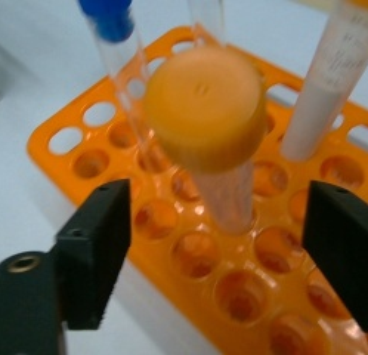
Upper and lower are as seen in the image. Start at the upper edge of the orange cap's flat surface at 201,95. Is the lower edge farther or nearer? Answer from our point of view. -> Nearer
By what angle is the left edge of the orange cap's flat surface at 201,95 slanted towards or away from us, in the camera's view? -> 8° away
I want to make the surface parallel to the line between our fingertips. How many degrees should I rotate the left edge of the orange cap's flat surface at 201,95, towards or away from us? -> Turn it 9° towards us
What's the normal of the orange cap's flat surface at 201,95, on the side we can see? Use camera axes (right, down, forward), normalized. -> [-0.16, -0.32, -0.93]
